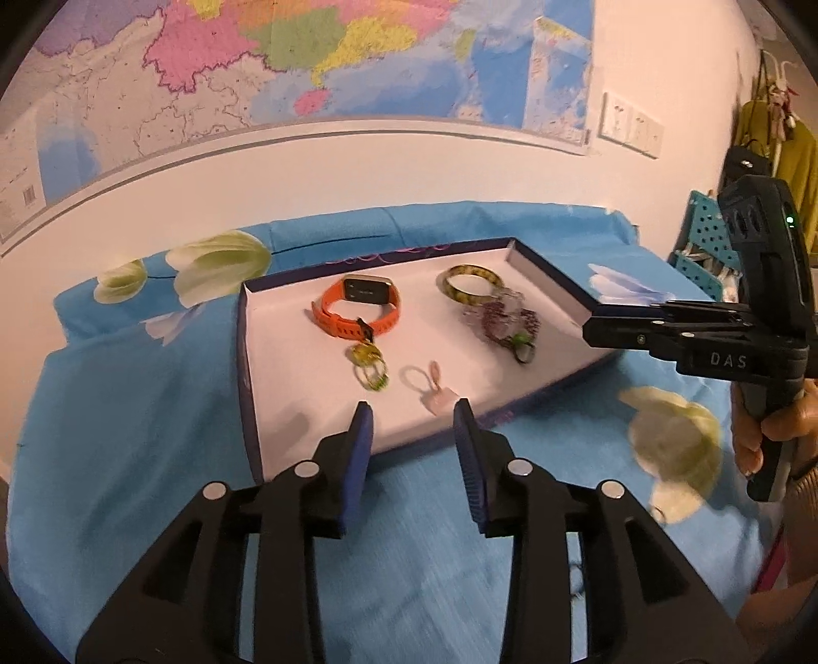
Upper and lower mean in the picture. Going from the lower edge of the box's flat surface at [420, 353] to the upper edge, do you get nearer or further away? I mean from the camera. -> further away
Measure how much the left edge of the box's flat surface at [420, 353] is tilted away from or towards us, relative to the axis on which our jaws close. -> towards us by 3°
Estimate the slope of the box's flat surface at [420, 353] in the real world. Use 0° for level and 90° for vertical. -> 0°
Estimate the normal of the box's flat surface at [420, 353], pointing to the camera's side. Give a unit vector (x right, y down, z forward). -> (0.07, -0.73, -0.68)
